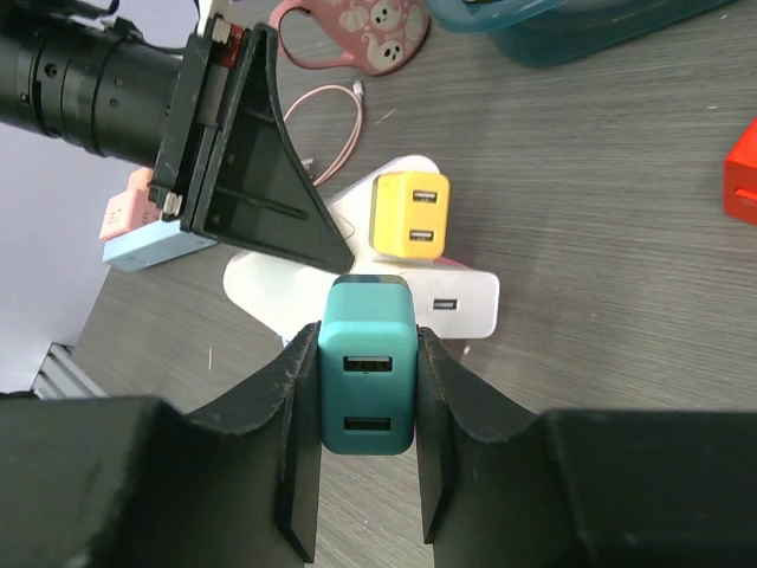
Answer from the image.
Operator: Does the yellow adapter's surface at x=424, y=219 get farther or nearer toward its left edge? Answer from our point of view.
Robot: nearer
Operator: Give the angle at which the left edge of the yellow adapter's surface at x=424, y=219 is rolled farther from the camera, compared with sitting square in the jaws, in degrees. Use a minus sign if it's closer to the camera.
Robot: -18
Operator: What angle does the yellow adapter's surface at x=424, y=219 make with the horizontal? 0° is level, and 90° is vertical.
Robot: 60 degrees
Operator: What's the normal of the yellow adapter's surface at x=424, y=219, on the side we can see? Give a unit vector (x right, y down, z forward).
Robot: x=0.30, y=0.14, z=-0.94
